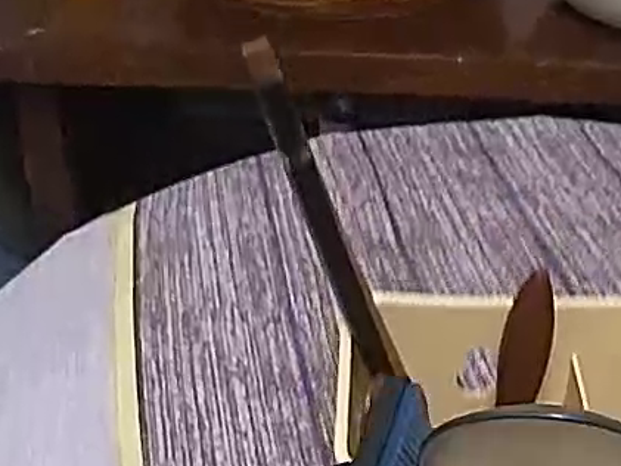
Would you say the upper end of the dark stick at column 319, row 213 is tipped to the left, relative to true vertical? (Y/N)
Y
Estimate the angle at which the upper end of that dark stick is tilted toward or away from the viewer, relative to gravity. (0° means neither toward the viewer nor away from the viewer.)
6 degrees away
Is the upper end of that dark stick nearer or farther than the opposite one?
Nearer
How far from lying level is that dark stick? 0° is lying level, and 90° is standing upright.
71 degrees
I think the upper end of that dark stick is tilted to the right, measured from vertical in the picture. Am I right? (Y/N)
N
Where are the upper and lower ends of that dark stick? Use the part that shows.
column 254, row 39 and column 390, row 384
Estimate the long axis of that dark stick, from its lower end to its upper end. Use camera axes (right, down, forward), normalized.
x=-0.34, y=-0.82, z=-0.47
